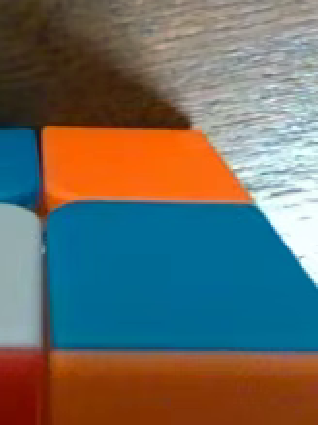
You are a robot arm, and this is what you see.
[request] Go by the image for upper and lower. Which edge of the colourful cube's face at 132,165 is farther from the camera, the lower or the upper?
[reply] the upper edge
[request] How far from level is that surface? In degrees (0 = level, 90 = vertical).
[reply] 89°
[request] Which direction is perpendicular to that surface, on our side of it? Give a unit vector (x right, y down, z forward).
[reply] x=0.08, y=-0.88, z=-0.46
